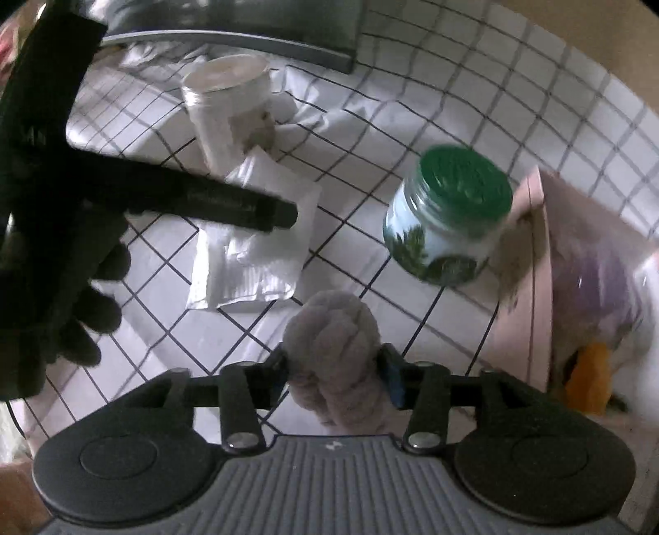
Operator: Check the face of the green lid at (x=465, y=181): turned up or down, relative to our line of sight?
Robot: Up.
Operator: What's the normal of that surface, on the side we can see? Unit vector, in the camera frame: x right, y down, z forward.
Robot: x=0.00, y=-0.43, z=-0.90
